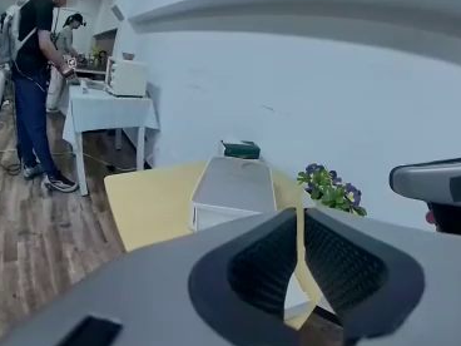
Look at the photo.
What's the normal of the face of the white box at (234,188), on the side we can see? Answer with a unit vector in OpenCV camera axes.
(0.14, -0.85, -0.51)
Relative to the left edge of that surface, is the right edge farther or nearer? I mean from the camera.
farther
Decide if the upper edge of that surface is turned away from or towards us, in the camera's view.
away from us
